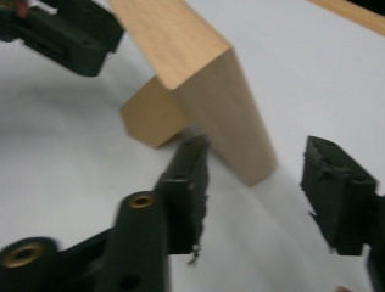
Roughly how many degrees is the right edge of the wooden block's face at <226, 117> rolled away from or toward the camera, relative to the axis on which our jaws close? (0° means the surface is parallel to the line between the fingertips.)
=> 33 degrees away
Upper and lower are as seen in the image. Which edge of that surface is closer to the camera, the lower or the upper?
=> Upper
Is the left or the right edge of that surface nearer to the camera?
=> Left
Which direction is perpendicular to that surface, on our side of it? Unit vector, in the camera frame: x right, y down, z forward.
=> (0.46, 0.67, -0.58)
